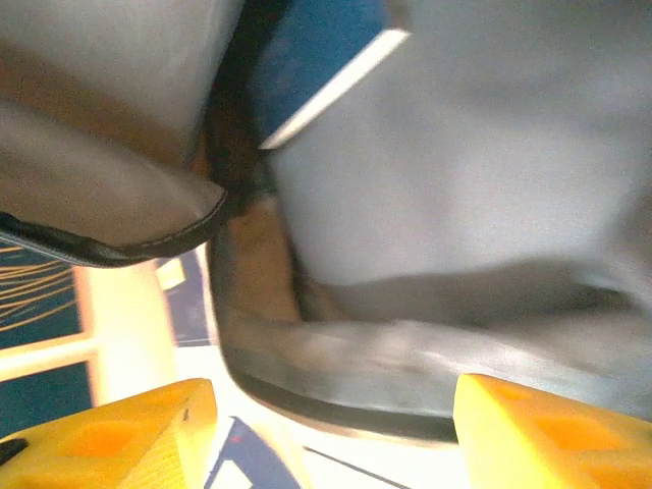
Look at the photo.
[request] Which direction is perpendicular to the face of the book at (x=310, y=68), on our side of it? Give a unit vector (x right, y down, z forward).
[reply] x=-0.77, y=0.15, z=-0.62
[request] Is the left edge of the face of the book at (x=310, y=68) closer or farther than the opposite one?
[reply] farther
